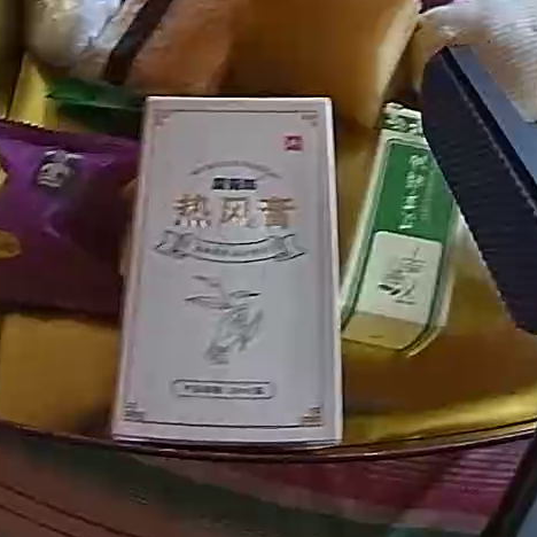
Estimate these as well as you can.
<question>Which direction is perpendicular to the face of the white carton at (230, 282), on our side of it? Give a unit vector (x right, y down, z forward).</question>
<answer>[0.04, -0.26, -0.97]</answer>
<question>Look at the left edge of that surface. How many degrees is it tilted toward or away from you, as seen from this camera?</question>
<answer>0 degrees</answer>
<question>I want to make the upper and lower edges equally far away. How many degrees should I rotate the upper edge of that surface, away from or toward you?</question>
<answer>Turn it 14 degrees toward me</answer>
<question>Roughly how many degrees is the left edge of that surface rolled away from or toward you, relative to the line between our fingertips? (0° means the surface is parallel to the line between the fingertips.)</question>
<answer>4 degrees away</answer>
